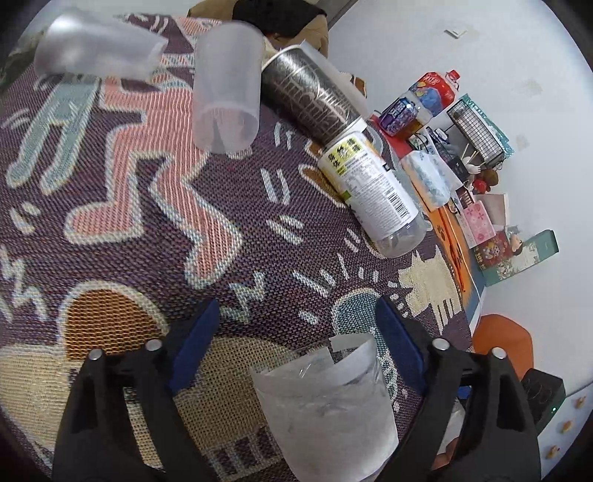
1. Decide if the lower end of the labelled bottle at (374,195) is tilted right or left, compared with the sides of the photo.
Right.
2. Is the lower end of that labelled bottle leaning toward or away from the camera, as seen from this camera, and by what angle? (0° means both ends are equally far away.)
4° away.
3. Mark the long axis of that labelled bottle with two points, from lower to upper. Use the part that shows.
(409,251) and (335,142)
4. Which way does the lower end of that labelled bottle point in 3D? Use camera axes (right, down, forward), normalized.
(0.57, 0.82, 0.03)
